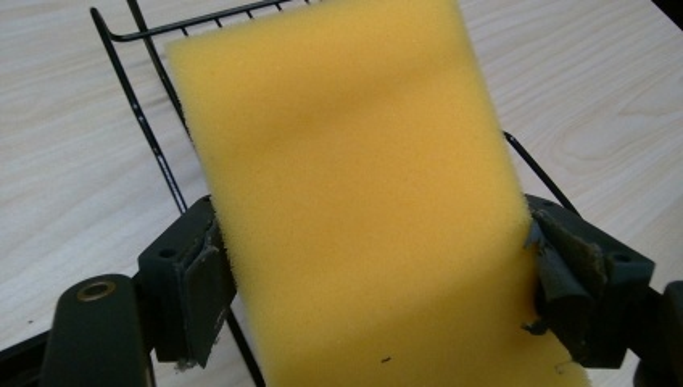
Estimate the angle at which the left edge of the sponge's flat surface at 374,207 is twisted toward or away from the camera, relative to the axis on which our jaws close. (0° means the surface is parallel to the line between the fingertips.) 5 degrees toward.
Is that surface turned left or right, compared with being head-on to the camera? Right.
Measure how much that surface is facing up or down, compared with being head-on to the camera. 3 degrees up.
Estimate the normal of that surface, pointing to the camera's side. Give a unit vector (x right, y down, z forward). (0.09, -0.08, -0.99)
